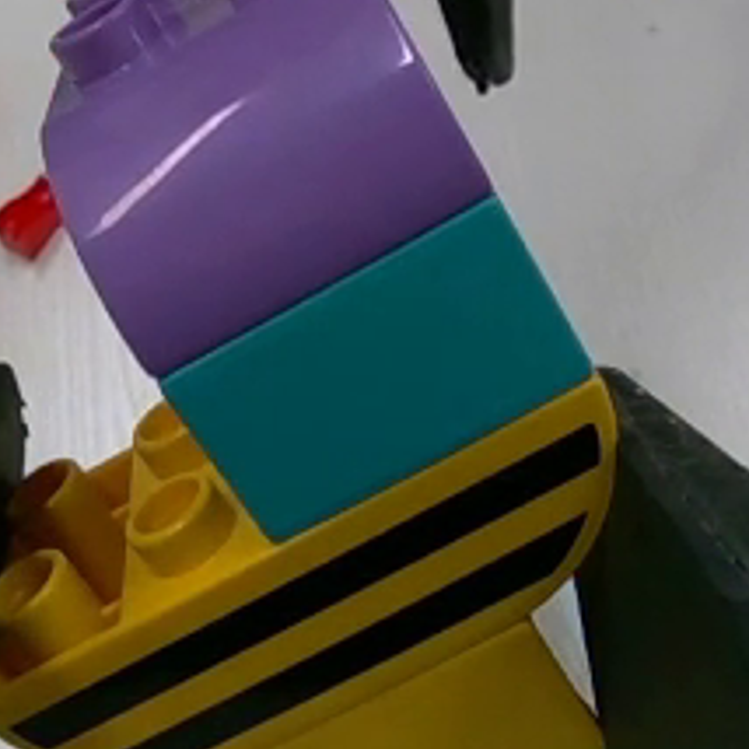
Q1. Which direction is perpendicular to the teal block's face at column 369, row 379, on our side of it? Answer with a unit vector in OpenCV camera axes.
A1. [0.13, 0.42, -0.90]

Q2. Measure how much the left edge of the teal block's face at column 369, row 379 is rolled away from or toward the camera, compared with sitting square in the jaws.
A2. Toward by 6 deg

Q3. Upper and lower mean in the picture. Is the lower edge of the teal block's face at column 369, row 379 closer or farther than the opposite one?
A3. Farther

